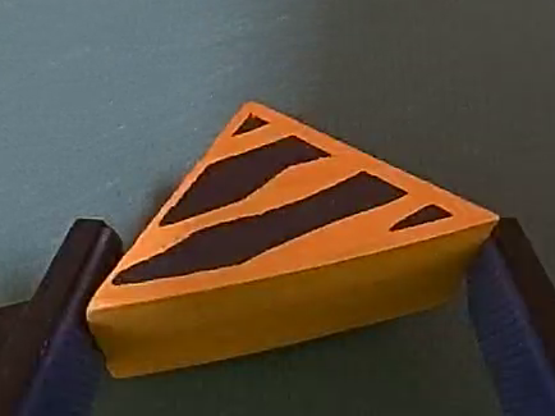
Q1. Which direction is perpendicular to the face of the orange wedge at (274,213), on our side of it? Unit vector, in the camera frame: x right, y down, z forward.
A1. (0.01, -0.53, -0.85)

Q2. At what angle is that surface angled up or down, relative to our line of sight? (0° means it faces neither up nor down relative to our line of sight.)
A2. 32° up

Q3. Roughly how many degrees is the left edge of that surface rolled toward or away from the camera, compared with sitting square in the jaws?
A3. 1° toward the camera

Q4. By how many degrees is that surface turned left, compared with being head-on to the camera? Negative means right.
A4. 0

